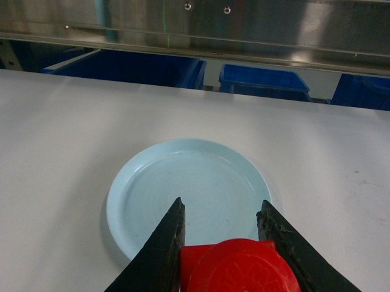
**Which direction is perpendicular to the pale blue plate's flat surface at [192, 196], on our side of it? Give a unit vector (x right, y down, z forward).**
(0.05, -0.70, -0.71)

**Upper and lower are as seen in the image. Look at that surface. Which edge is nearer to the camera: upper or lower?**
lower

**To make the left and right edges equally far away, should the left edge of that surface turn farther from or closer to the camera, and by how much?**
turn it farther from the camera by 3°

